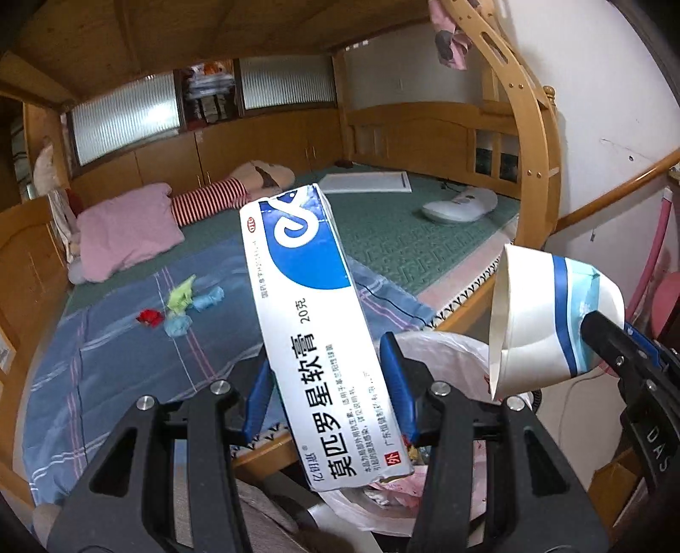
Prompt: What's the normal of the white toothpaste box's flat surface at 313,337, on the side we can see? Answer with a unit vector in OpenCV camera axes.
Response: [-0.08, -0.31, -0.95]

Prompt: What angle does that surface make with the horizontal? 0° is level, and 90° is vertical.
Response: 38 degrees

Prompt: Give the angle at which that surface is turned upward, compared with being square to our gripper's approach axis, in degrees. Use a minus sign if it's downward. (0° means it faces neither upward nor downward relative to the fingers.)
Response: 34

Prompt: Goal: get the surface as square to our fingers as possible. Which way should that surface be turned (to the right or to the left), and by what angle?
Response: turn it 9 degrees right

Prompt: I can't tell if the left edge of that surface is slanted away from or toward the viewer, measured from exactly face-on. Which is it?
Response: away

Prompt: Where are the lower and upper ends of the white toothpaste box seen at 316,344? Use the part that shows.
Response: 361,490 and 278,192

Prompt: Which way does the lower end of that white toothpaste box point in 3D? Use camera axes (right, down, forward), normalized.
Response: [0.28, 0.90, -0.32]

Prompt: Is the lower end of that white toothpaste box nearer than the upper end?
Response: yes

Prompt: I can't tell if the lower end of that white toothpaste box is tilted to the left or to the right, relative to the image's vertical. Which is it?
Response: right

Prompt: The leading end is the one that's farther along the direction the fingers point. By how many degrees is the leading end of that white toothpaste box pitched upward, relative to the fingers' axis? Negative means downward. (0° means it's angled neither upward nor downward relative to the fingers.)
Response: 53

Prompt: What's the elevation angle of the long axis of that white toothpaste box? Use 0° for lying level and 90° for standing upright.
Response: 36 degrees

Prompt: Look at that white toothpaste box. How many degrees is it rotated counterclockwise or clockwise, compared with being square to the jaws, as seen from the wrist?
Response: 19 degrees CCW

